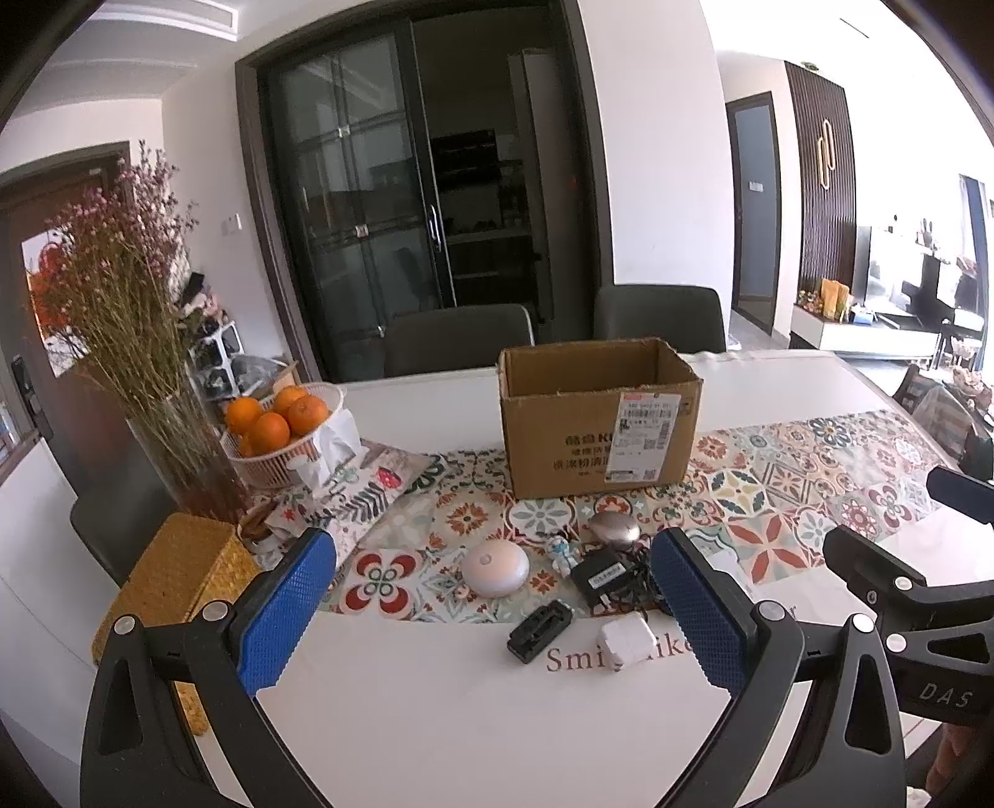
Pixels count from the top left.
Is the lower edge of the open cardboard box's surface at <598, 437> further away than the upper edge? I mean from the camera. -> Yes
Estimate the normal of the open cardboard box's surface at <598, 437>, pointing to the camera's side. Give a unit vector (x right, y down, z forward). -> [-0.03, 0.51, -0.86]
